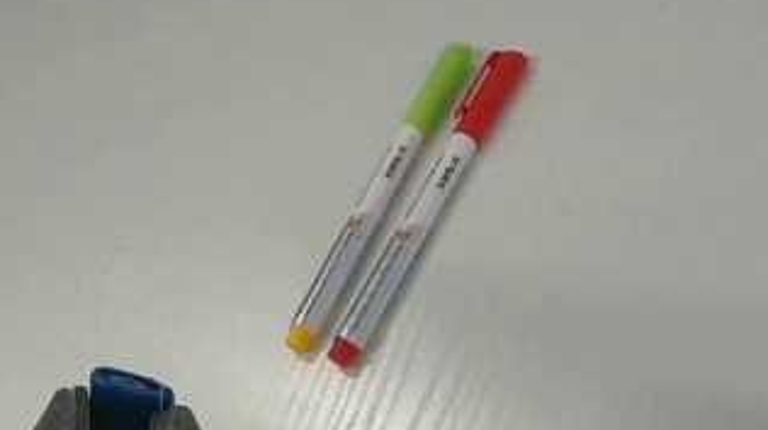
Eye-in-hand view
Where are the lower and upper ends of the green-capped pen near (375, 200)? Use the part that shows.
(292, 348) and (463, 44)
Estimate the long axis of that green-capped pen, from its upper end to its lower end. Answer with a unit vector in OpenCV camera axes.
[-0.44, 0.82, -0.37]
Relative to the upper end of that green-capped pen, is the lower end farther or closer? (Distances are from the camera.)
Closer
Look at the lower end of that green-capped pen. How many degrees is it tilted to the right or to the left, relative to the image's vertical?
29° left
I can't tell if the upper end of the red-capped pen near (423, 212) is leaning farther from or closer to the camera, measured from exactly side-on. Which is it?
Farther
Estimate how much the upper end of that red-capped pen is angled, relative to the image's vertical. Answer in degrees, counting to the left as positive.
-30
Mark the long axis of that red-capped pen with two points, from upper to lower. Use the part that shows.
(515, 50) and (337, 363)
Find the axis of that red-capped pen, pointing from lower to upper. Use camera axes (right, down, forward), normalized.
[0.46, -0.81, 0.36]
